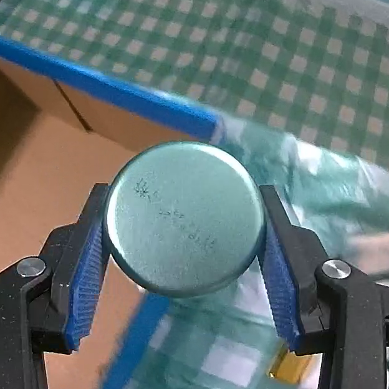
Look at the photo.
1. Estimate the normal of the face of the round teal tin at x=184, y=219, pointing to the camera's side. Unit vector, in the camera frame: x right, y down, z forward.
[0.03, -0.23, -0.97]
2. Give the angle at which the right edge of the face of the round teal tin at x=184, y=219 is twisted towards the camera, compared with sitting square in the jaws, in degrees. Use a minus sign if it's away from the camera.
0
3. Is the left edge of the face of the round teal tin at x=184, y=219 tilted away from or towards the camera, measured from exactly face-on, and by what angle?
0°
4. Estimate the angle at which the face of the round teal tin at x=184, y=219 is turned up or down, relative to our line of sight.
10° up
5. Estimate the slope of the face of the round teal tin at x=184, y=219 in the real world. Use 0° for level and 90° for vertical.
7°
